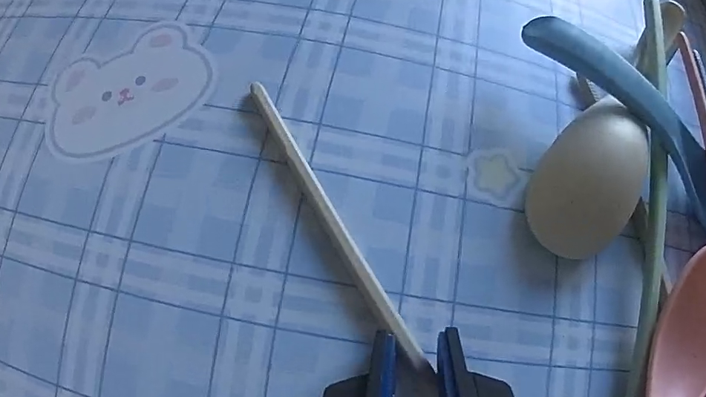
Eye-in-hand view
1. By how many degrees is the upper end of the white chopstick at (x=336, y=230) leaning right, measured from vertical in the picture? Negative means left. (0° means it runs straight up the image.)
-31
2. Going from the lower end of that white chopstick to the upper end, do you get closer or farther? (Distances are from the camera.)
farther
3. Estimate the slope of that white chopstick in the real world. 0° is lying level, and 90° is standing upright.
0 degrees
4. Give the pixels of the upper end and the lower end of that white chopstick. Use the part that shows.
(x=253, y=82) and (x=426, y=375)
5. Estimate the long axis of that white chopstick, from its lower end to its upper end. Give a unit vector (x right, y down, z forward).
x=-0.50, y=-0.83, z=0.25
